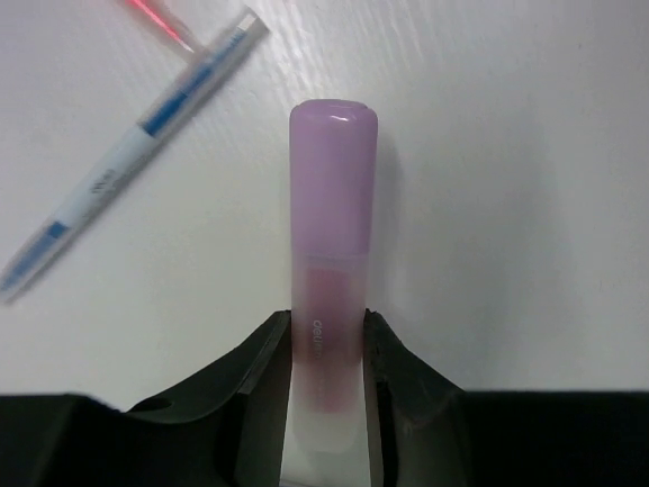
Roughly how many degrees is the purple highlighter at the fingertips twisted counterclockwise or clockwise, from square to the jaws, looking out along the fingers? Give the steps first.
Ends: upper (332, 100); lower (325, 450)
Axis, lower to upper (right, down, forward): x=0.02, y=-0.95, z=-0.33
Fingers: x=0.02, y=-0.72, z=0.69
Result: 3° clockwise
